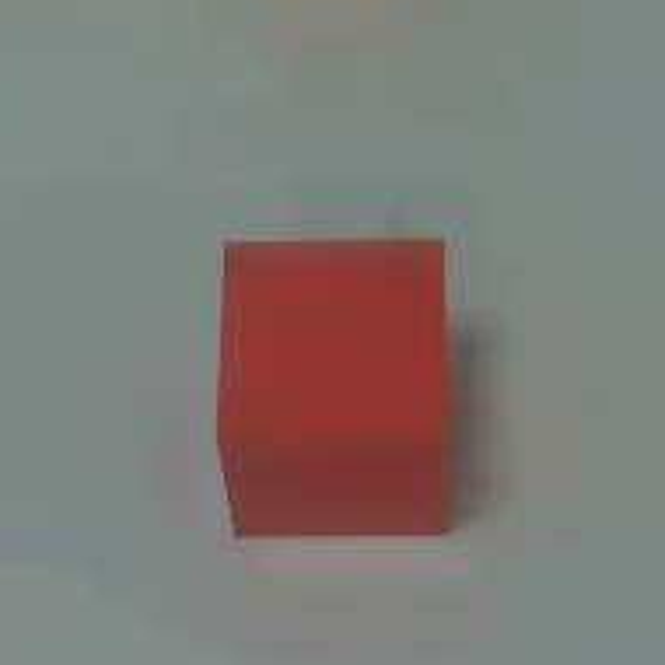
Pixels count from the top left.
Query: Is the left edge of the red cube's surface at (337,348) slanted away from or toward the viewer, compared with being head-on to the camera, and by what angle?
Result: away by 2 deg
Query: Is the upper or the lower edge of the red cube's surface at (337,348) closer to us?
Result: lower
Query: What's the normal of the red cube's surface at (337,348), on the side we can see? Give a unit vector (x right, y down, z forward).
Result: (-0.03, -0.52, -0.85)
